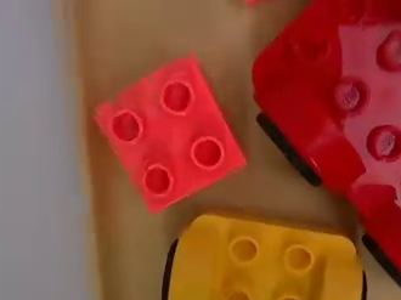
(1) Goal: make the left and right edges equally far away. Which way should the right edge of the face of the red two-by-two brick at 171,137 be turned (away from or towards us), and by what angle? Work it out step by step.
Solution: Normal (right, down, forward): (-0.23, 0.07, -0.97)
Result: turn it away from us by 17°
